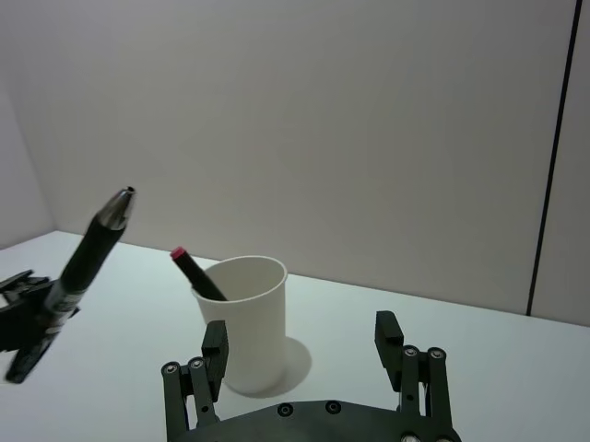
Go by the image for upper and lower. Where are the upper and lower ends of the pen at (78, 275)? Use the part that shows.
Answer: (128, 186) and (17, 383)
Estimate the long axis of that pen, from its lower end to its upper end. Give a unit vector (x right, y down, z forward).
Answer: (0.61, -0.63, -0.48)
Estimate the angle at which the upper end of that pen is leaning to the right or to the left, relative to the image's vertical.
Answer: to the right by 30 degrees
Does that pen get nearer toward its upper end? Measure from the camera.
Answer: yes
